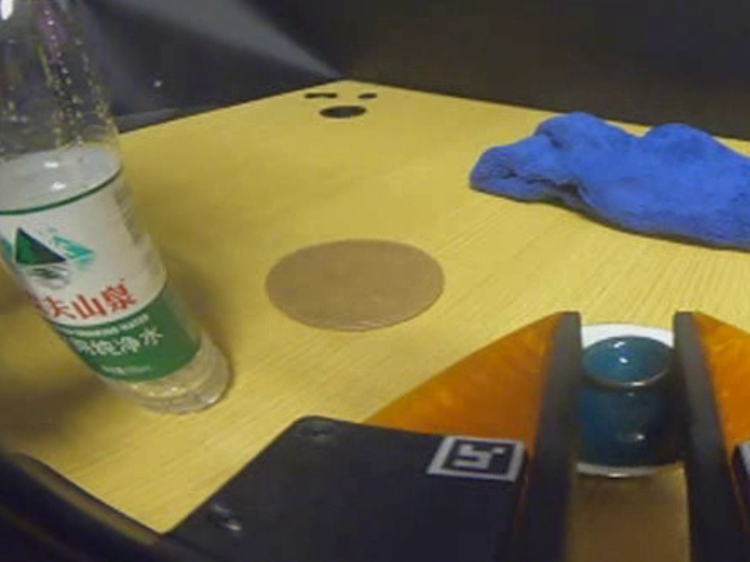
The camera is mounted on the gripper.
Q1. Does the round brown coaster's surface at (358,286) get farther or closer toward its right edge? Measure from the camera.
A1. Closer.

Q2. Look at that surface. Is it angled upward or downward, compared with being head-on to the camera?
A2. Upward.

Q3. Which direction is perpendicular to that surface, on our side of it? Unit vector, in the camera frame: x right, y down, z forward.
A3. x=-0.14, y=-0.81, z=-0.57

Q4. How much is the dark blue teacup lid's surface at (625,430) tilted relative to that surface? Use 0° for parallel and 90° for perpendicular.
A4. 41 deg.

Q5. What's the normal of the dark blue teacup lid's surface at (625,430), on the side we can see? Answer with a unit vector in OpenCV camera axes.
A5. x=-0.44, y=-0.25, z=-0.86

